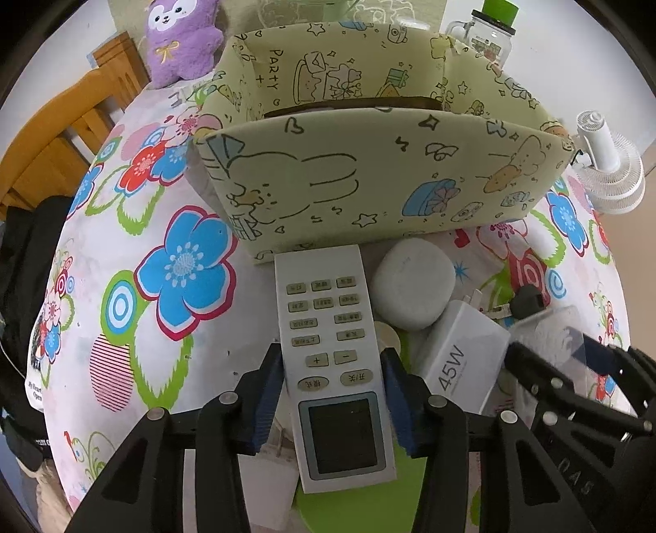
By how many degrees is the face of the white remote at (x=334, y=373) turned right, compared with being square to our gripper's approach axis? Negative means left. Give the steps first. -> Normal (right, down, forward): x=-0.02, y=-0.41, z=-0.91
Fingers: x=0.00, y=-0.19, z=0.98
Result: -2
